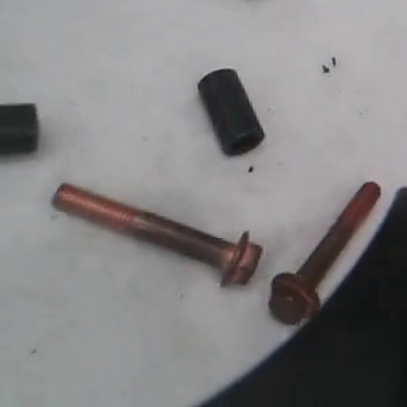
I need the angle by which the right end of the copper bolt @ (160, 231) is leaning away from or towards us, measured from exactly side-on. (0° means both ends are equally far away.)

2 degrees towards

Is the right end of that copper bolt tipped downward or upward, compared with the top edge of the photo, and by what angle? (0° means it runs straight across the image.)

20 degrees down

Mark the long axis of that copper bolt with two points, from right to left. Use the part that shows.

(256, 266) and (56, 193)

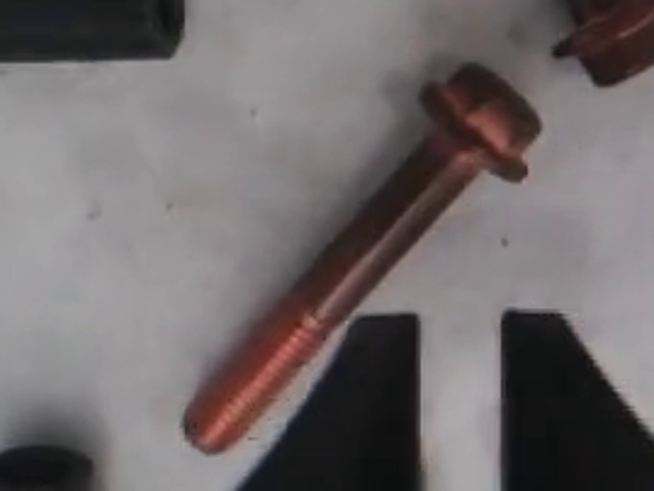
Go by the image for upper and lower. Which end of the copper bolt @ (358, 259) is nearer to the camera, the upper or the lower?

Upper

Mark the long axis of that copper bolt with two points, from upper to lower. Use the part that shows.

(513, 89) and (192, 443)

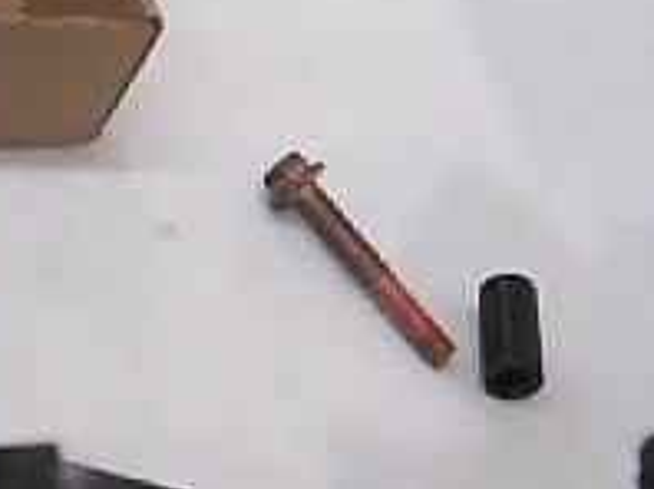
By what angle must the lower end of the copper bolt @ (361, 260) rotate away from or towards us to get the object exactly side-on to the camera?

Turn it 6 degrees away from us

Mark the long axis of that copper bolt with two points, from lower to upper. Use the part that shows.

(447, 359) and (276, 162)

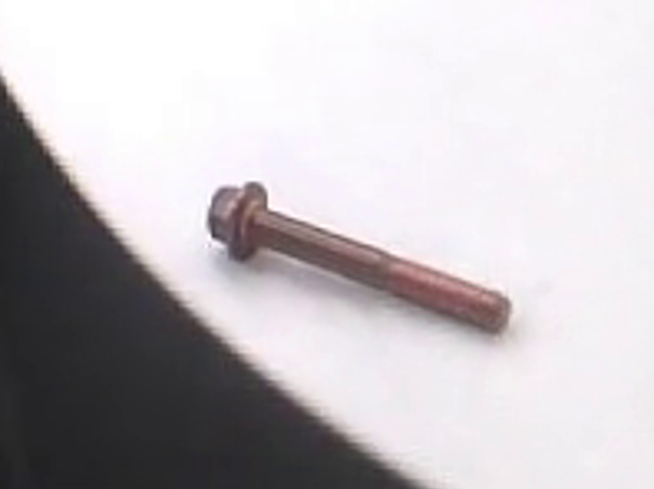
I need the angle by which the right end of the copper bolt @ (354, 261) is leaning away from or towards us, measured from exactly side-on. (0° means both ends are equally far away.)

19 degrees towards

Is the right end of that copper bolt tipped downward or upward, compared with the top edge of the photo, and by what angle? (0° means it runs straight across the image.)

20 degrees down

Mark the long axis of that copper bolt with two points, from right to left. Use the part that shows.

(509, 319) and (210, 207)

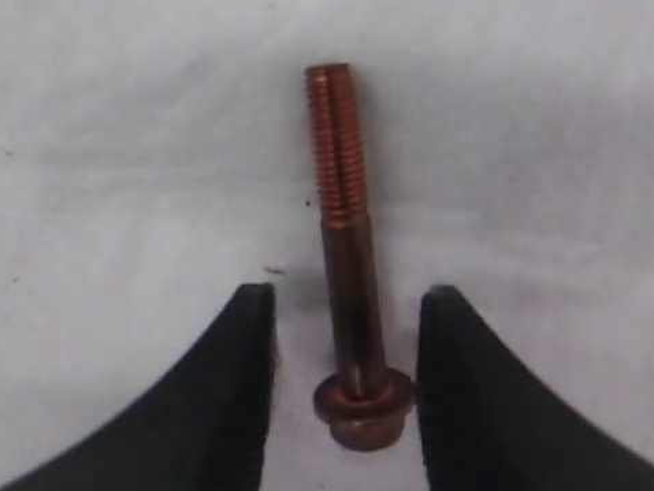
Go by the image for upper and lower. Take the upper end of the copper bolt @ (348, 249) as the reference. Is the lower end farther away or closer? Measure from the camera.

Farther away

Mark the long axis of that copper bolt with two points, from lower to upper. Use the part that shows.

(372, 450) and (327, 64)

